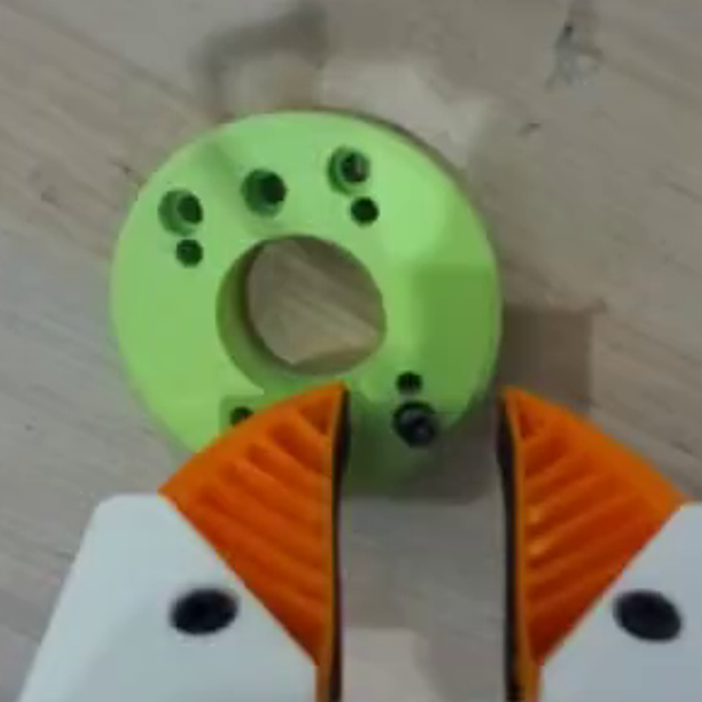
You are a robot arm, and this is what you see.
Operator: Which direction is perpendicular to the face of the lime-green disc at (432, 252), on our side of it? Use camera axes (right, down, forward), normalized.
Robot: (-0.13, 0.28, -0.95)
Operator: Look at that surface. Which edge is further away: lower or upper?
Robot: lower
